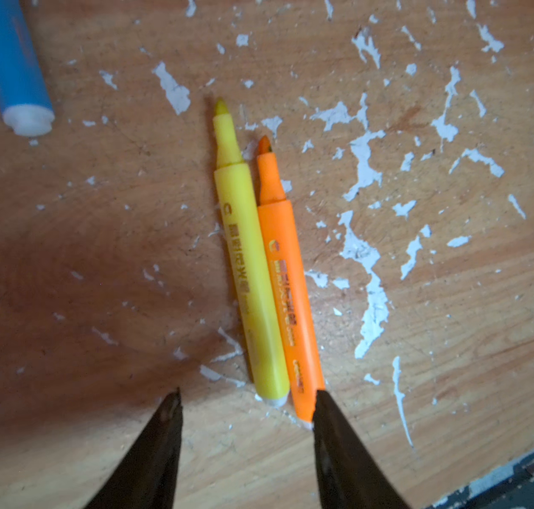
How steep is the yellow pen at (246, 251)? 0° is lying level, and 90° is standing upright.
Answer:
1°
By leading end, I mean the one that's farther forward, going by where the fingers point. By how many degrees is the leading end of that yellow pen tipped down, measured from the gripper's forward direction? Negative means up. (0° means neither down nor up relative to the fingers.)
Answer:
-68
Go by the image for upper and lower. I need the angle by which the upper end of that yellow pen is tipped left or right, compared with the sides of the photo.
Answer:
10° left
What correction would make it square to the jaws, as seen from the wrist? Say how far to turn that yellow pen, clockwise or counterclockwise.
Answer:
turn it 12° clockwise
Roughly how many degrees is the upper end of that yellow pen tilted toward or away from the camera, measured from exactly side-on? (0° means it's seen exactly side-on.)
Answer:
8° toward
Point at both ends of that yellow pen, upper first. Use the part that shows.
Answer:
(219, 99) and (275, 407)
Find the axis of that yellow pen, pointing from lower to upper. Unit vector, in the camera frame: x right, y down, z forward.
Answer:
[-0.18, -0.97, -0.13]
